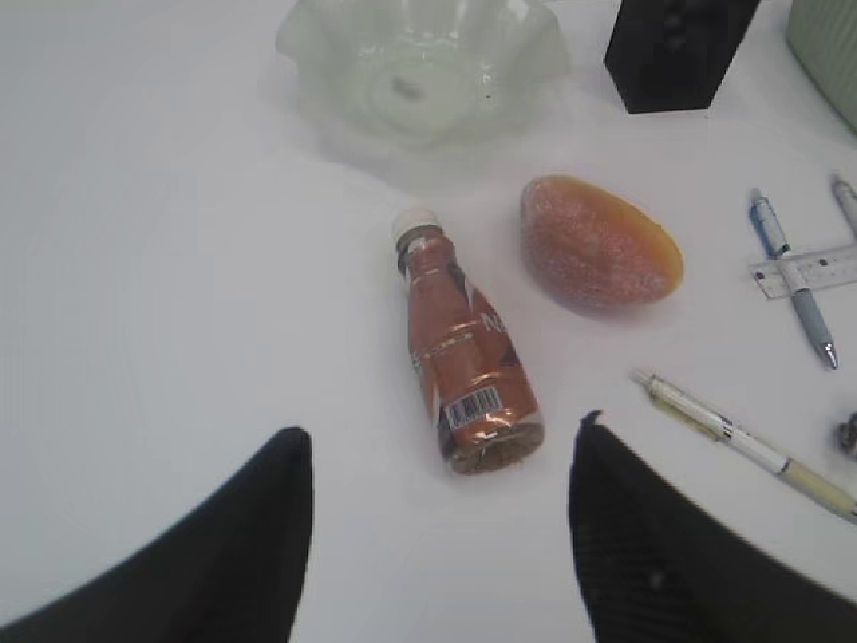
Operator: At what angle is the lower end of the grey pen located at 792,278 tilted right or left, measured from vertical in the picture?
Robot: 25° right
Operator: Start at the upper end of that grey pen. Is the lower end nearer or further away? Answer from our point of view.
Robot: nearer
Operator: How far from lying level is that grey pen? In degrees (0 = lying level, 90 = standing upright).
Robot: 1°
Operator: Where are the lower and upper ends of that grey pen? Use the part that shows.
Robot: 834,369 and 752,191
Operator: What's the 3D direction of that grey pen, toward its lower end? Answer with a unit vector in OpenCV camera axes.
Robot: x=0.07, y=0.84, z=-0.53
